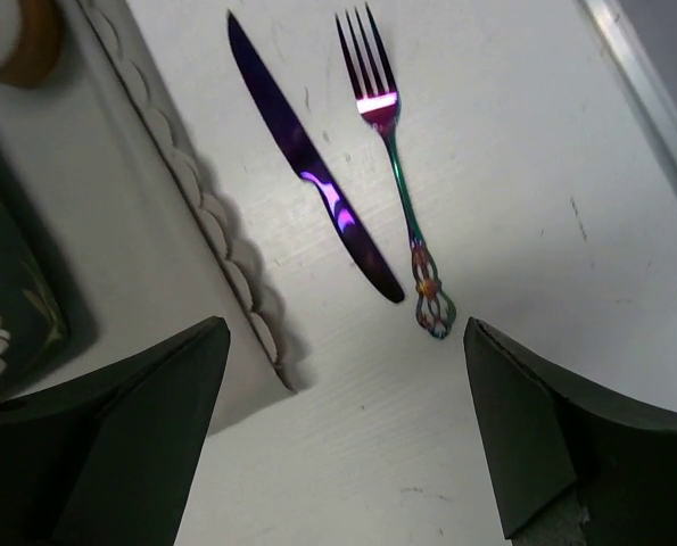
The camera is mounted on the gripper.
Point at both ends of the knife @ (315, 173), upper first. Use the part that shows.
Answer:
(218, 18) and (397, 303)
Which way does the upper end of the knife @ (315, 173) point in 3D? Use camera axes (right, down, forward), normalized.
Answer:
[-0.53, -0.85, 0.02]
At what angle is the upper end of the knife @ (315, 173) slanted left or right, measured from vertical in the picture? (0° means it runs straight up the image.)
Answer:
32° left.
